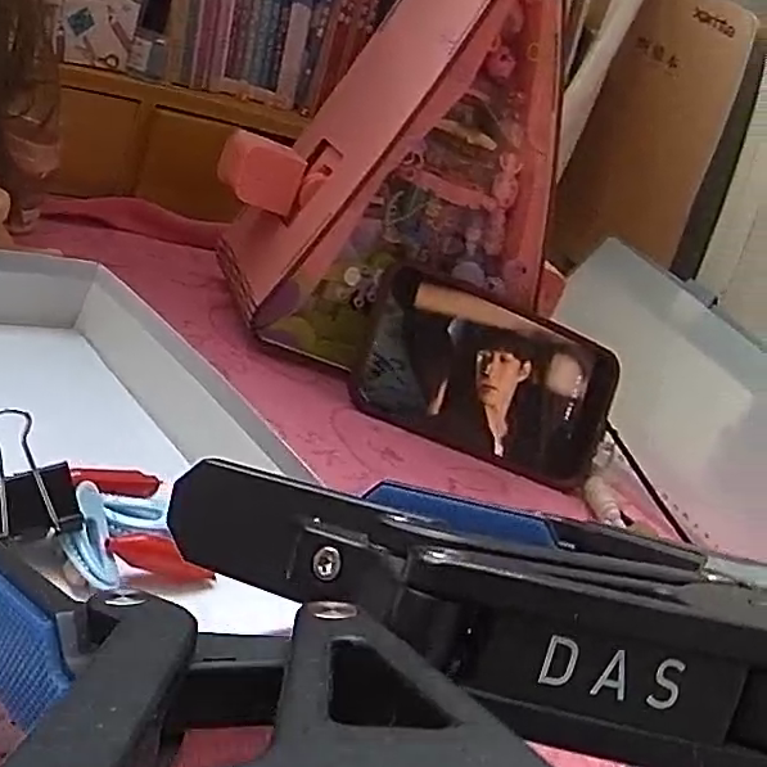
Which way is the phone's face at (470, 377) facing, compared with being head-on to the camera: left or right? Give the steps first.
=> Normal (right, down, forward): (0.35, 0.11, -0.93)
Result: Right
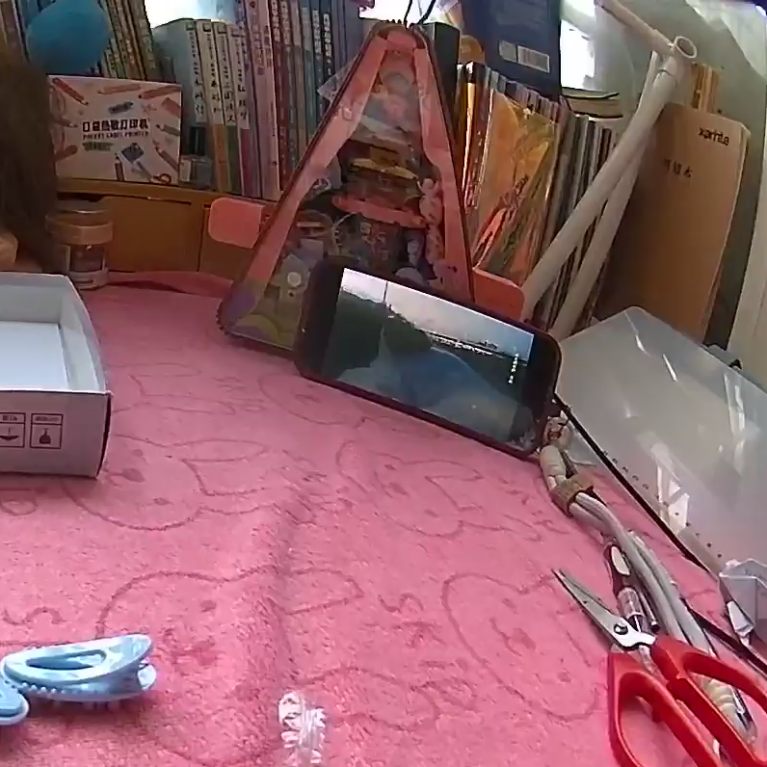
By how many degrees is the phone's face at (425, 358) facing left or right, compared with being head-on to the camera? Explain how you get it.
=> Normal (right, down, forward): (0.00, -0.13, -0.99)
Result: Right by 3°
